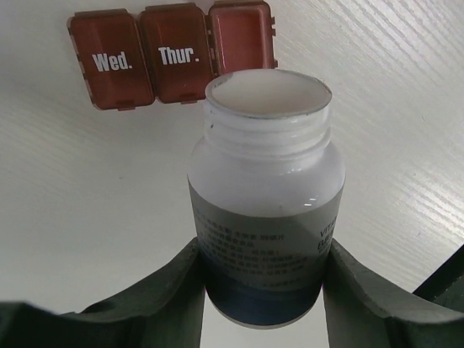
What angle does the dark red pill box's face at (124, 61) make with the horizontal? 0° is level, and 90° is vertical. 0 degrees
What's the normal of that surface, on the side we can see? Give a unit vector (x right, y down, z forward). x=0.02, y=0.40, z=-0.92
